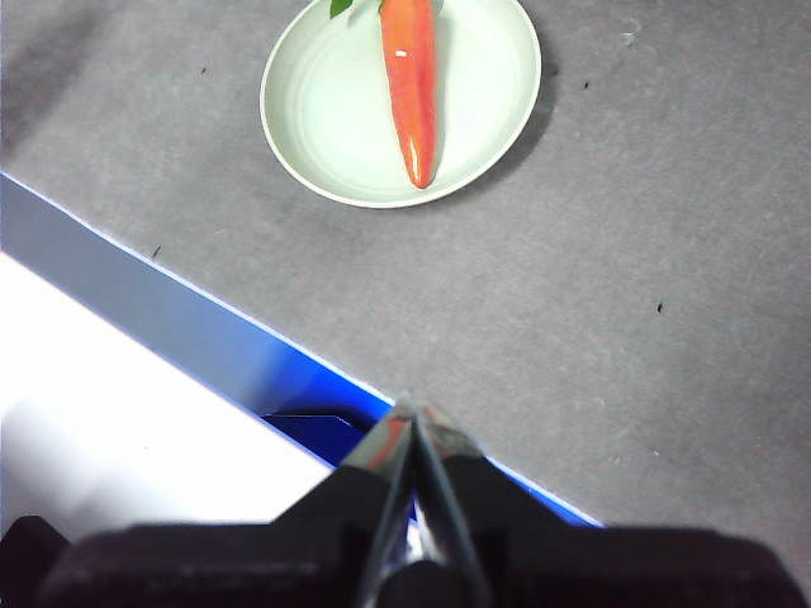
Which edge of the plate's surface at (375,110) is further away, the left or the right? the left edge
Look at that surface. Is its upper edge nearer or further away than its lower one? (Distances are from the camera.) further away
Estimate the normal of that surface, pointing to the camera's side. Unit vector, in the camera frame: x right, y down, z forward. (-0.20, -0.29, -0.94)
